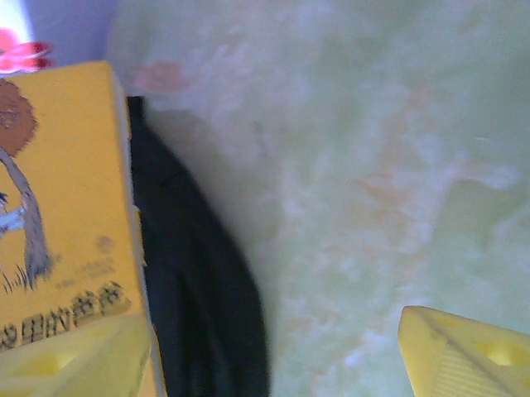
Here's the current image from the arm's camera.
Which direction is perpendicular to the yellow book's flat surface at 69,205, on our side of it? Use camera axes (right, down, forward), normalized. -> (-0.02, -0.07, -1.00)
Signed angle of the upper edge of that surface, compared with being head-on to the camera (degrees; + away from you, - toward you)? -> 3
